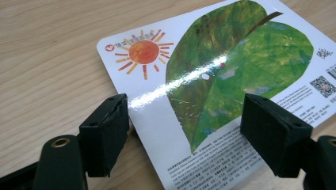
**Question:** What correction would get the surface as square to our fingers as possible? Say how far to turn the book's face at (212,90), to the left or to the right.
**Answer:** Turn it 7° to the left.

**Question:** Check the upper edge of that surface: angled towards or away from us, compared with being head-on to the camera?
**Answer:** Away from us.

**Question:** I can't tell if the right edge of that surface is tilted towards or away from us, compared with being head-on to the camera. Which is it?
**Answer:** Away from us.

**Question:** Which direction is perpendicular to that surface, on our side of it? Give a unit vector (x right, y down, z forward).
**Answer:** [0.09, -0.45, -0.89]

